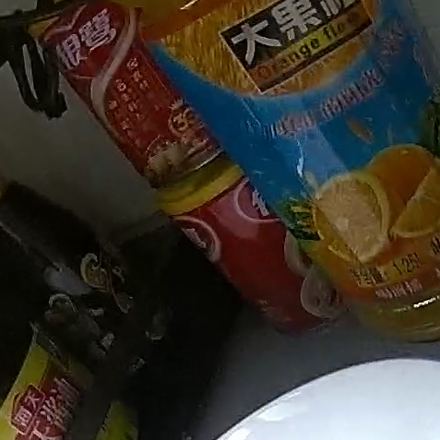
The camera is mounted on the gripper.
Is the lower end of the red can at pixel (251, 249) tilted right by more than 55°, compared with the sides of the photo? No
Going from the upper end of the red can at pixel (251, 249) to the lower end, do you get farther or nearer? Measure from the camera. Farther
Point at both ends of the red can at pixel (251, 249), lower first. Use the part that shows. (320, 331) and (184, 166)
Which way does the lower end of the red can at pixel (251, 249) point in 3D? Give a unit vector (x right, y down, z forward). (0.60, 0.70, 0.38)
